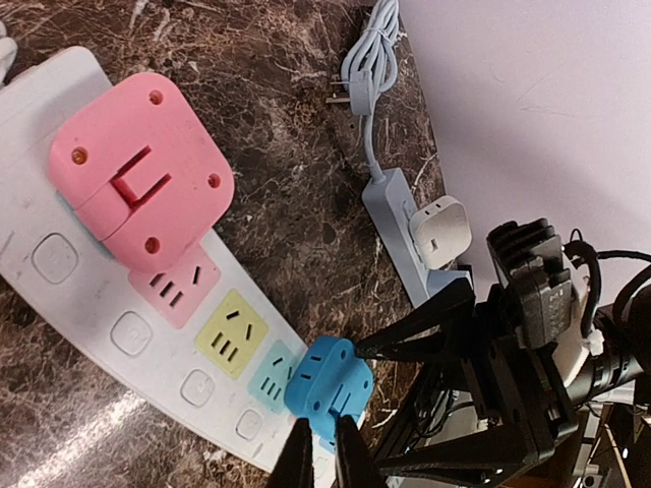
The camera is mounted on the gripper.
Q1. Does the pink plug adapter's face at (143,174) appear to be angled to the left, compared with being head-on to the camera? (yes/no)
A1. no

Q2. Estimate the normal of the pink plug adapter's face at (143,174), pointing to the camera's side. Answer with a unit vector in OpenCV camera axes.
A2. x=0.77, y=0.01, z=-0.64

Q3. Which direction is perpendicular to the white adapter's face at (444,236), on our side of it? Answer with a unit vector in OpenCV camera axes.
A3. x=0.21, y=0.52, z=-0.83

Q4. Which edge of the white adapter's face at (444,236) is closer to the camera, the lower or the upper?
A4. the upper edge

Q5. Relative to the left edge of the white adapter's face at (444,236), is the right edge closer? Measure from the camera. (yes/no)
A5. no

